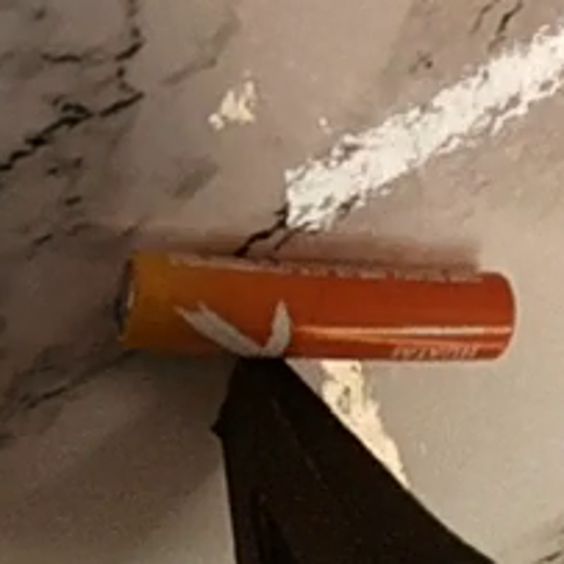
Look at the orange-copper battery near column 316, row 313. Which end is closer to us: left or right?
The left end.
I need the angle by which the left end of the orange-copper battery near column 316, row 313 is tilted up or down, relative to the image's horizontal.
3° up.
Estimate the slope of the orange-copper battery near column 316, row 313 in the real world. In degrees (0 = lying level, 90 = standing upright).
1°.
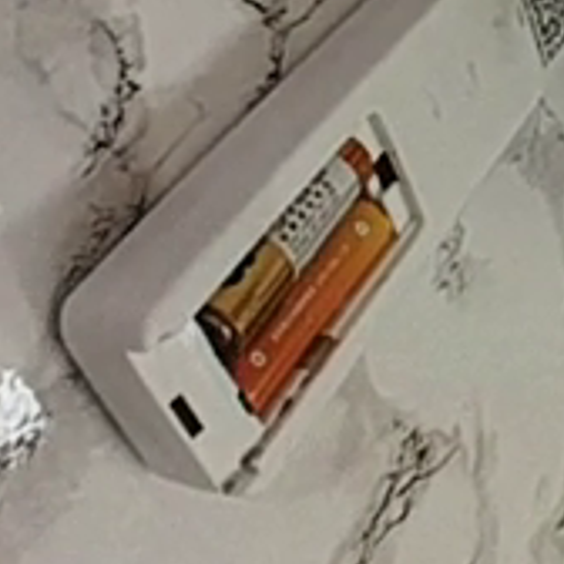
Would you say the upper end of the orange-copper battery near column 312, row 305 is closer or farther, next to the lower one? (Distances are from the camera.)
Farther.
